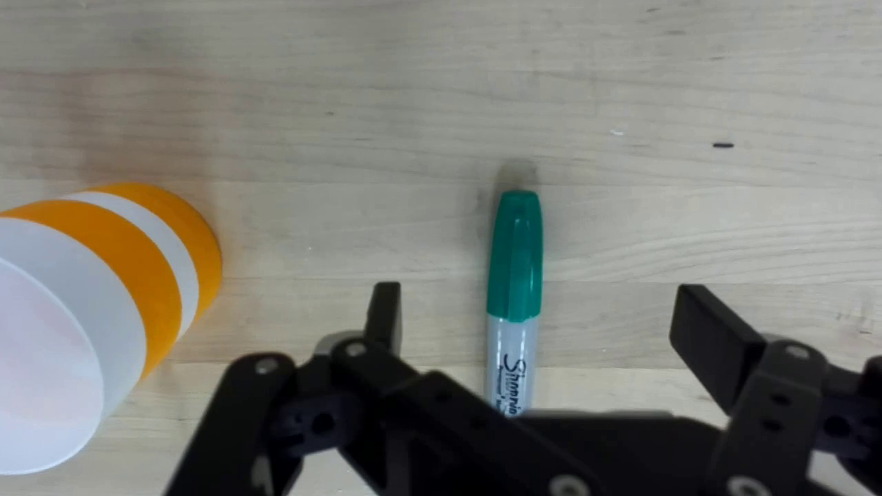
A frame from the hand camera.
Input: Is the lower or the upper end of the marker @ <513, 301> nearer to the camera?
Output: upper
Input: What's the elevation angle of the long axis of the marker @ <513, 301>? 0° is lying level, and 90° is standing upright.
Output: 1°
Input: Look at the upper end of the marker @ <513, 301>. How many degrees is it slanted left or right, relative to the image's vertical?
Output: right by 3°
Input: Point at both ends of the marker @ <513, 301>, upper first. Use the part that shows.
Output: <519, 190> and <507, 416>
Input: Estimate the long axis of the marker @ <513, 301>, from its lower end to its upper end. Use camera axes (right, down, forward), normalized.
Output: [0.00, -0.94, -0.34]
